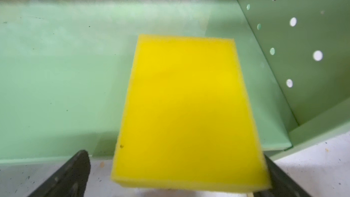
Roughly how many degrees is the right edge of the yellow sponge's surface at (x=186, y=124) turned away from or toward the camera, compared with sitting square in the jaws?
0 deg
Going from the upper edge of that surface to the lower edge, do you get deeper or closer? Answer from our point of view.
closer
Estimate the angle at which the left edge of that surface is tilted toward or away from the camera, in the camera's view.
6 deg toward the camera
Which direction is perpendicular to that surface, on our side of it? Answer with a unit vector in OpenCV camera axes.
[0.04, -0.44, -0.90]
